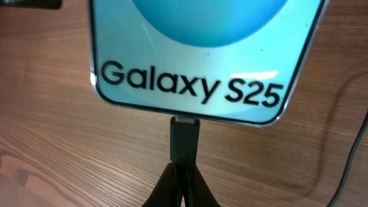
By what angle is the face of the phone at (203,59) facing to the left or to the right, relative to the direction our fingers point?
To the left by 3°.
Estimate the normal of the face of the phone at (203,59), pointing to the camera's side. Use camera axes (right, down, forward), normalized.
(-0.05, 0.36, -0.93)
